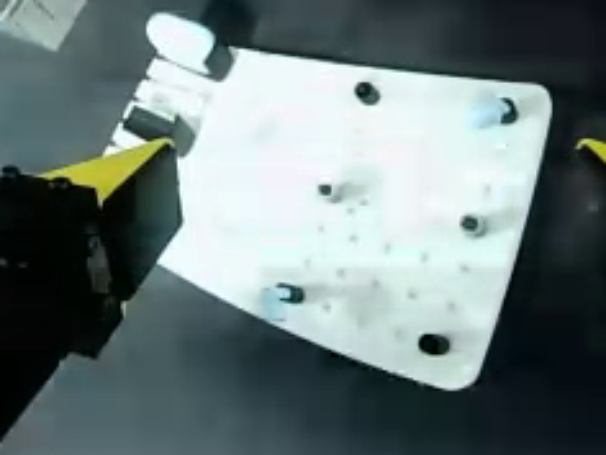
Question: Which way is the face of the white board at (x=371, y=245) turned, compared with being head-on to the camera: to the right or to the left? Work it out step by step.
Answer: Normal (right, down, forward): (-0.49, -0.25, -0.83)
Result: left

